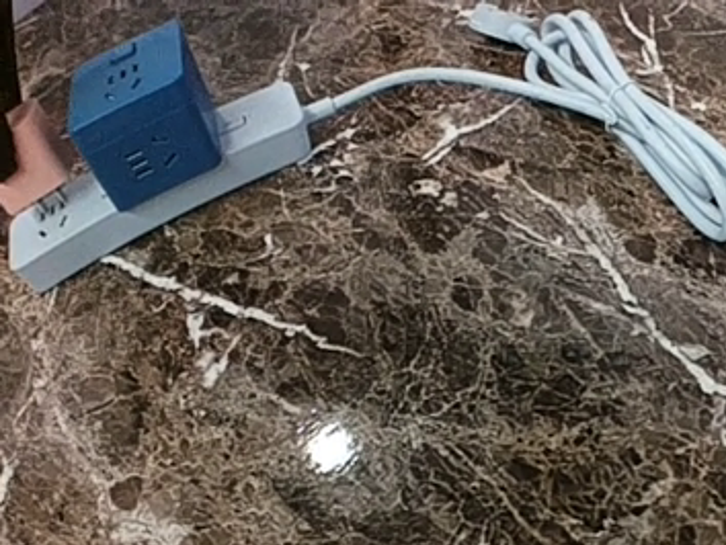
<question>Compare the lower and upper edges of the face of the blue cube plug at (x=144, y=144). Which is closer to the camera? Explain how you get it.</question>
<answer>Normal (right, down, forward): x=0.27, y=0.74, z=-0.62
Result: The upper edge</answer>
